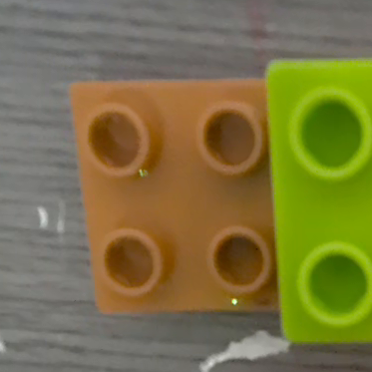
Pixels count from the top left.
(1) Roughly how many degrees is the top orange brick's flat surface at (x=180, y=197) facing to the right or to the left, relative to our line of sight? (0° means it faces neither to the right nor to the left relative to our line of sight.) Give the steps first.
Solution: Normal (right, down, forward): x=-0.27, y=0.09, z=-0.96
Result: left by 16 deg
